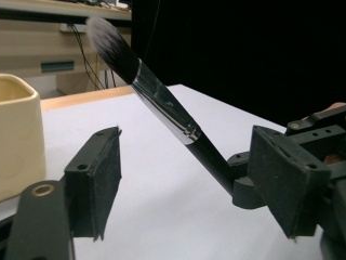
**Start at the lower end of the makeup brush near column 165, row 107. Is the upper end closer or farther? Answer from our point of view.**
closer

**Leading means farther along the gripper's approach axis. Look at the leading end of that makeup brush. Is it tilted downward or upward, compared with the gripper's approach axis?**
down

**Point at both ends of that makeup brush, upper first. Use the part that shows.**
column 87, row 19 and column 238, row 190

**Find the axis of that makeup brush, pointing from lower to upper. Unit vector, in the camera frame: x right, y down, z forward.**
[-0.55, -0.59, -0.58]

